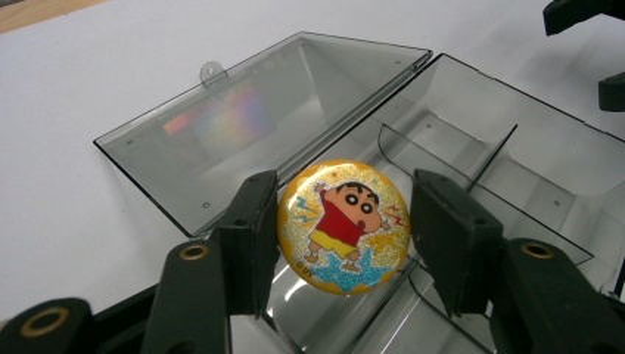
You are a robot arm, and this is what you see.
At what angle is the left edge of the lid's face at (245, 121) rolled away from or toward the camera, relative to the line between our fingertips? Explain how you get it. Normal (right, down, forward): [0.06, -0.58, -0.81]
Line between the fingertips: [1.00, 0.00, 0.00]
Result: 3 degrees toward the camera
